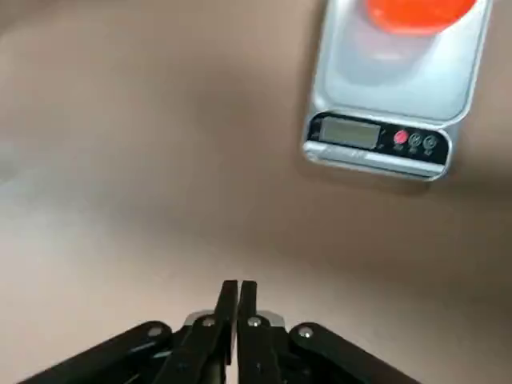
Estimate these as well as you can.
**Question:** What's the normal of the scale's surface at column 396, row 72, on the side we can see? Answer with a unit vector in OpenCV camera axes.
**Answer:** [-0.06, 0.07, -1.00]

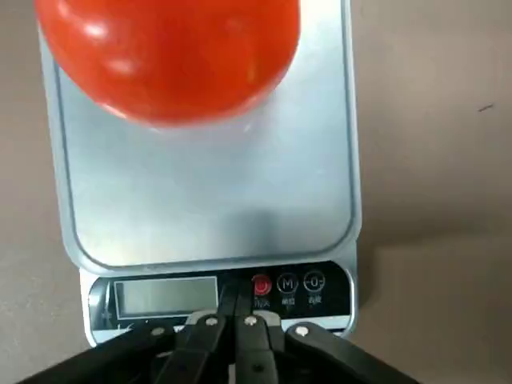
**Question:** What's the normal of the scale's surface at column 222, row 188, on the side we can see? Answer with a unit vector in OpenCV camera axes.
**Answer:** [0.04, 0.04, -1.00]

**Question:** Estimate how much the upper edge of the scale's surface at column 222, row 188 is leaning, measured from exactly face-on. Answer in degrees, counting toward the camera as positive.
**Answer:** 2

